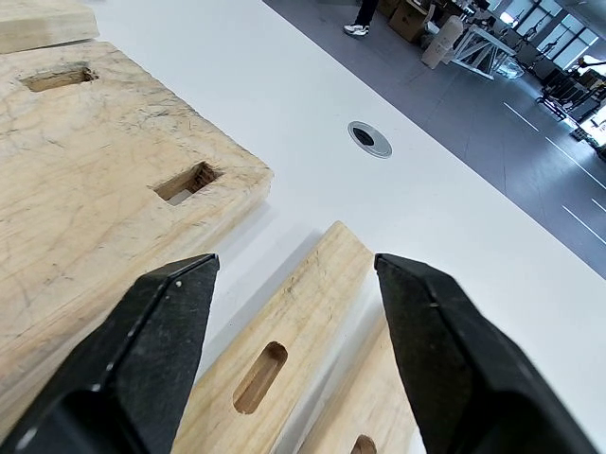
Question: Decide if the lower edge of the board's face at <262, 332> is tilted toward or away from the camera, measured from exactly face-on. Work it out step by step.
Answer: Normal (right, down, forward): x=0.41, y=-0.58, z=-0.70
Result: toward the camera

